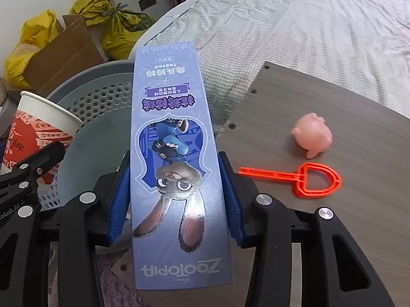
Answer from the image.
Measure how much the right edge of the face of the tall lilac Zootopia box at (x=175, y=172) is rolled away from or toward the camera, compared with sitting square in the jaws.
5° toward
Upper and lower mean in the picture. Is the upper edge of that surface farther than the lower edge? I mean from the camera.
yes
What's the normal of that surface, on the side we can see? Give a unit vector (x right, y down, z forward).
(0.04, -0.38, -0.93)
